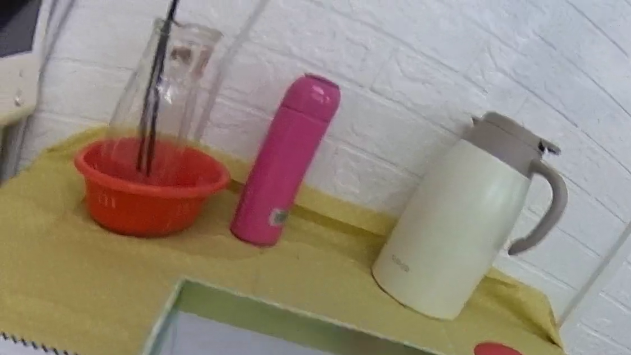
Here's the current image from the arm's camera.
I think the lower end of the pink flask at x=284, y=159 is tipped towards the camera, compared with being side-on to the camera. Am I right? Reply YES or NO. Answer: NO
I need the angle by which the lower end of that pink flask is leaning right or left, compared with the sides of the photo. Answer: 24 degrees left
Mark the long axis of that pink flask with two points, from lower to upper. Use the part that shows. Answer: x=251, y=243 and x=323, y=78
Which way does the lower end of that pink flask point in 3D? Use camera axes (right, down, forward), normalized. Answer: x=-0.38, y=0.91, z=0.18
